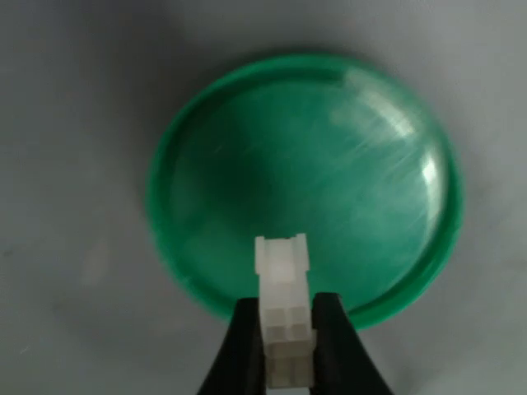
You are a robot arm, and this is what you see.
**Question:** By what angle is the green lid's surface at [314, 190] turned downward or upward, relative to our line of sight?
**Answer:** Downward by 28 deg

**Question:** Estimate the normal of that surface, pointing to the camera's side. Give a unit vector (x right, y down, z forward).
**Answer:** x=-0.09, y=0.49, z=-0.87

